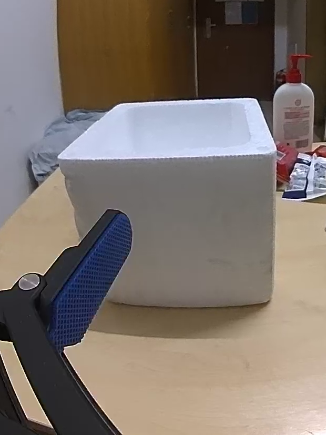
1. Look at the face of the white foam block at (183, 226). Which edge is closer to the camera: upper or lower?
The upper edge.
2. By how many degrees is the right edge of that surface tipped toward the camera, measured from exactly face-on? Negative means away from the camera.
9
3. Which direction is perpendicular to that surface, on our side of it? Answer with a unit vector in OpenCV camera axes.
(-0.18, 0.56, -0.81)
